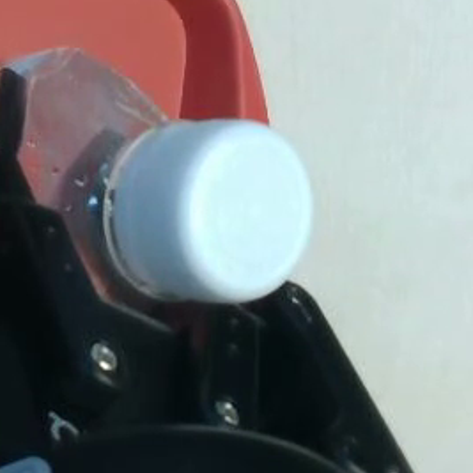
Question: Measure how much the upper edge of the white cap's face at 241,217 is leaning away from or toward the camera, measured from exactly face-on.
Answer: 3° away

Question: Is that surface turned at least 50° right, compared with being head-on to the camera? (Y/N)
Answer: N

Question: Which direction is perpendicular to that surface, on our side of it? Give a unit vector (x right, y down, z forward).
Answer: [0.59, -0.03, -0.81]

